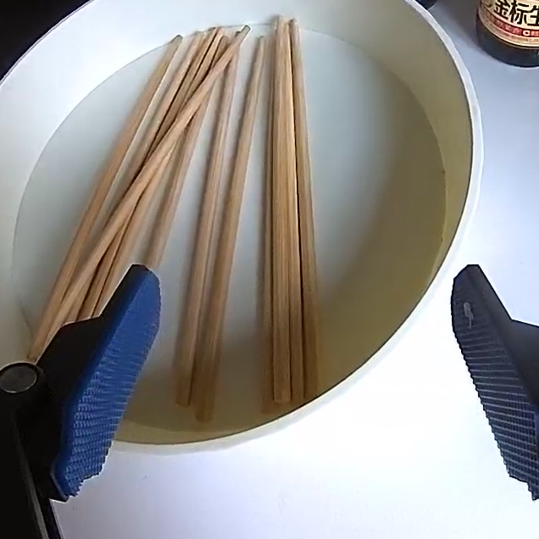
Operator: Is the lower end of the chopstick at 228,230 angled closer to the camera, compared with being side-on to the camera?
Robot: yes
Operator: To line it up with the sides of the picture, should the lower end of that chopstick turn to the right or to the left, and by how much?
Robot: turn it to the right by 10 degrees
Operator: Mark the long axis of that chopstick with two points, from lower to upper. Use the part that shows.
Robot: 198,421 and 263,39
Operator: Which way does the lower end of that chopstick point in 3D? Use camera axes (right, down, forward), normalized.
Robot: [-0.12, 0.94, -0.32]
